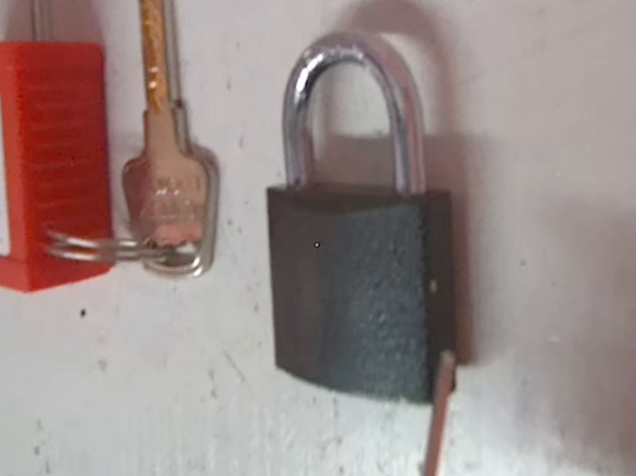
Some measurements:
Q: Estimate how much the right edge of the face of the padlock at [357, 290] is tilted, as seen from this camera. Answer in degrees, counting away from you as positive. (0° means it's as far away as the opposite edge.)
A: -37
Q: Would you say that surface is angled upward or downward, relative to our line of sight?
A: downward
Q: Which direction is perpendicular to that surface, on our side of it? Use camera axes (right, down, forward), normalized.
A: x=-0.63, y=0.15, z=-0.76
